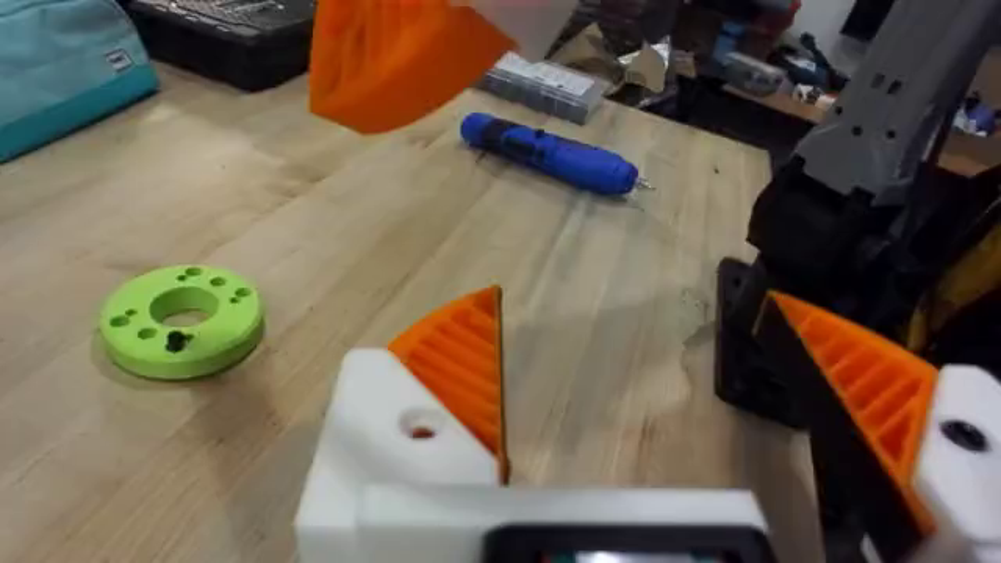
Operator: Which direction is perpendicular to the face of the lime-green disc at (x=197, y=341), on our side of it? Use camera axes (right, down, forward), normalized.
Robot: (0.21, -0.77, -0.60)
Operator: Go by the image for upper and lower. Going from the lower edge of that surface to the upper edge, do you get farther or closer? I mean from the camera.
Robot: farther
